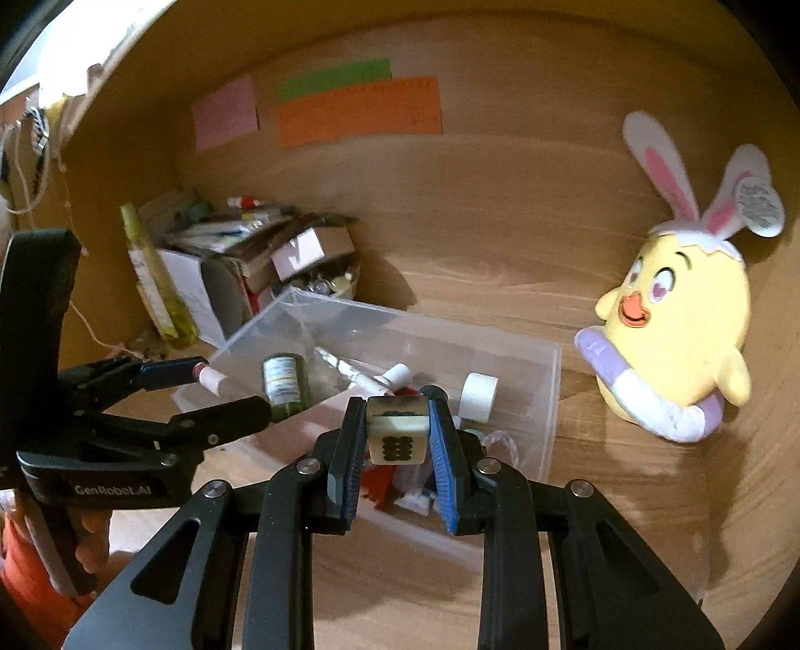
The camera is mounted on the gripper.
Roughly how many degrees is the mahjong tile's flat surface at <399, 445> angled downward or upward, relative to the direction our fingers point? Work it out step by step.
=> Normal (right, down, forward): x=-0.05, y=0.44, z=-0.89
Fingers: x=-0.02, y=-0.23, z=0.97
Result: Downward by 13°
